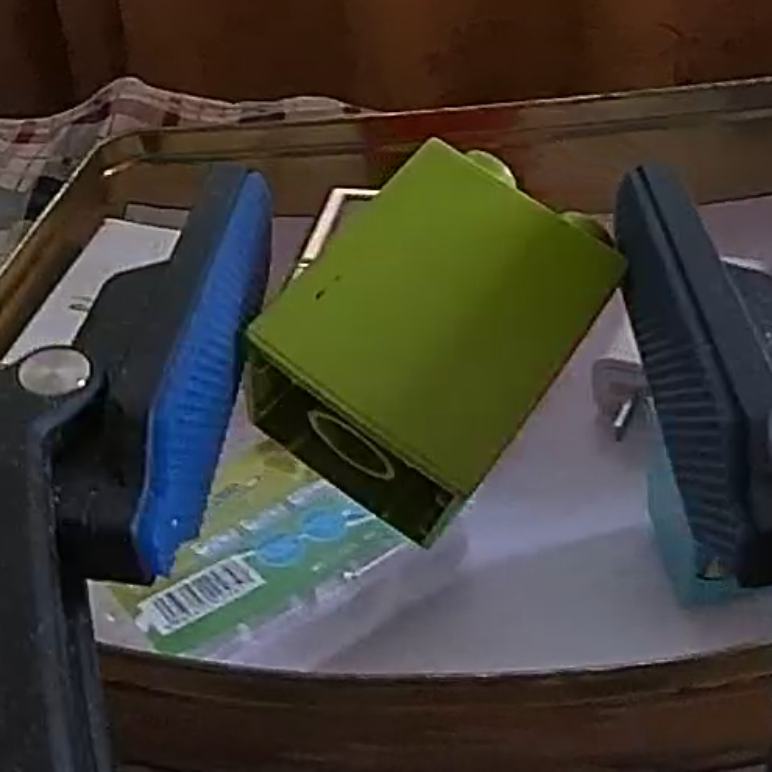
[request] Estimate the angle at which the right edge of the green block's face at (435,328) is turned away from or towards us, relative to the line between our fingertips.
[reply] 4° away.
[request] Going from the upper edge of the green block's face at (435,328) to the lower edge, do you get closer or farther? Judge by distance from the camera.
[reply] Closer.
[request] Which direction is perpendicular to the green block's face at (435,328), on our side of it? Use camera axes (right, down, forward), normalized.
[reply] x=0.02, y=-0.19, z=-0.98
